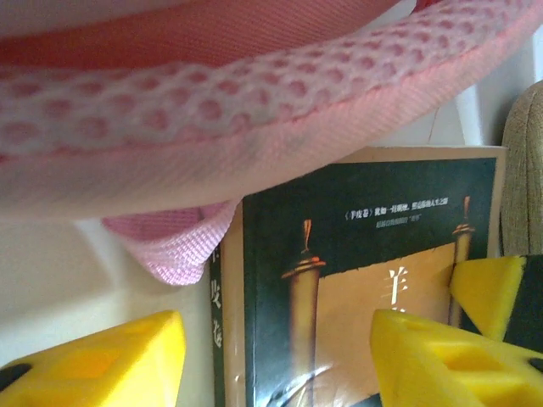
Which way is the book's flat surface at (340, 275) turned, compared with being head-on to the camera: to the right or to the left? right
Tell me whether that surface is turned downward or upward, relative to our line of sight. down
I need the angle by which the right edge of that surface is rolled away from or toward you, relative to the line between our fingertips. away by 30 degrees
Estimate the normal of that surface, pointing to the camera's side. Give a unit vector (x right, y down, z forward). (0.49, 0.14, -0.86)
